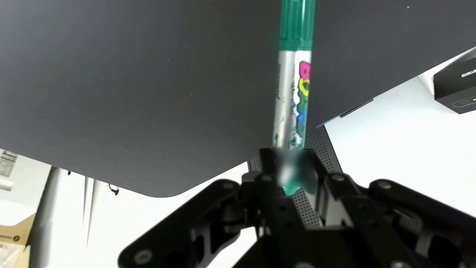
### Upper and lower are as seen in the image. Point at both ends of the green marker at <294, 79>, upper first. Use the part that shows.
<299, 0> and <289, 149>

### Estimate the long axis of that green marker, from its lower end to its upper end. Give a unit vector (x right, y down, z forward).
x=0.02, y=-0.97, z=-0.22

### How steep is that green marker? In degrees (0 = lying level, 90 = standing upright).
39°

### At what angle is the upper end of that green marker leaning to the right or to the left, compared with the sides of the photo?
to the right by 4°

